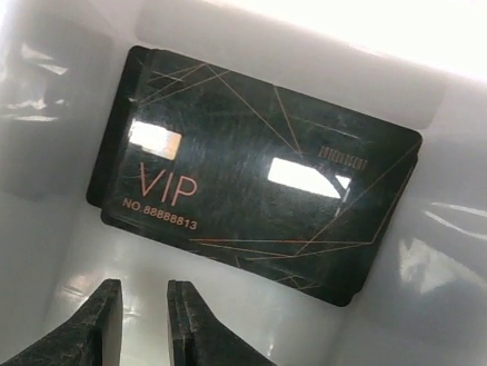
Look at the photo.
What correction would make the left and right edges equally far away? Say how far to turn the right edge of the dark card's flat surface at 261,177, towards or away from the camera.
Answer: Turn it towards the camera by 3 degrees.
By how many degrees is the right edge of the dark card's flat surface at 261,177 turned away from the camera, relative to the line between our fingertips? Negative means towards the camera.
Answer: -8
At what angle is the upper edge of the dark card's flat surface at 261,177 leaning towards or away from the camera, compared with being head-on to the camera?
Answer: Towards by 5 degrees.
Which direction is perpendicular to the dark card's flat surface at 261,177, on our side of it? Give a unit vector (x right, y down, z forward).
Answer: [0.02, 0.09, -1.00]
